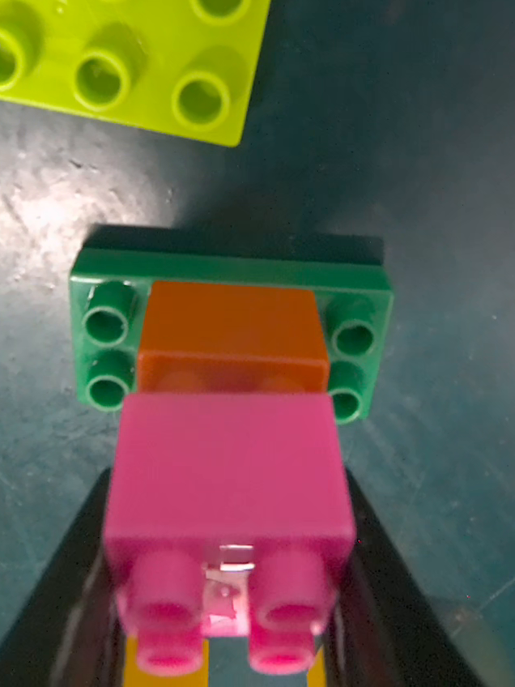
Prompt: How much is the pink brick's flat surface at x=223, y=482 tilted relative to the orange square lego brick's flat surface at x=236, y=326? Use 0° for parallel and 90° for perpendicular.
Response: 11°

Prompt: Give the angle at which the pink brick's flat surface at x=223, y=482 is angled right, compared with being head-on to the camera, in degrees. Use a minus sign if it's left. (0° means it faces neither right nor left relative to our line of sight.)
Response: 6

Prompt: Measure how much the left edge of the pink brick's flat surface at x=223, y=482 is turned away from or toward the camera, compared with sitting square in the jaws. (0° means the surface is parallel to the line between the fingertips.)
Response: 4° toward

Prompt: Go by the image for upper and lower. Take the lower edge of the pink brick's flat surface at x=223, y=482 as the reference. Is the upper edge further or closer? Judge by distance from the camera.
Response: further

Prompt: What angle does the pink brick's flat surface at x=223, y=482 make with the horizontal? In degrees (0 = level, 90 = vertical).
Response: 81°

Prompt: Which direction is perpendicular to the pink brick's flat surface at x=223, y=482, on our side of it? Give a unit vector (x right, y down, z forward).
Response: x=0.13, y=-0.66, z=-0.74

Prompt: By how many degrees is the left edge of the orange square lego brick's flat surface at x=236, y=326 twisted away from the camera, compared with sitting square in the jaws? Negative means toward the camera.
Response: -3

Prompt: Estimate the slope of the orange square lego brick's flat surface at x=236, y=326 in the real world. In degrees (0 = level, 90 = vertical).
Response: 88°

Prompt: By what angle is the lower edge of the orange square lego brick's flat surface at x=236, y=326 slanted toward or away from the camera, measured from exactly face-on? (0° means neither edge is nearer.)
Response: 54° toward

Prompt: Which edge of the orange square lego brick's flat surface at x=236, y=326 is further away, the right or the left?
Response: right

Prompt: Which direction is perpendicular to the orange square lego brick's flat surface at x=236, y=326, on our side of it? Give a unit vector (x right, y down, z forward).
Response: x=0.11, y=-0.79, z=-0.60

